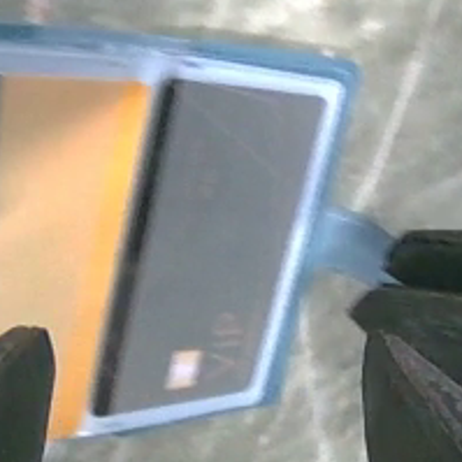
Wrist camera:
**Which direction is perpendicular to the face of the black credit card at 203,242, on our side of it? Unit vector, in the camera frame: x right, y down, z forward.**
[0.68, 0.35, -0.65]

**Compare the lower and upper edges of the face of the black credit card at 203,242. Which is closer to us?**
upper

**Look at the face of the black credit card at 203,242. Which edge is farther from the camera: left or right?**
right

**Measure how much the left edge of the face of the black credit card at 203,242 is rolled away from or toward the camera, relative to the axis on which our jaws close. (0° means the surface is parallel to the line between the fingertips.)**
toward by 44°

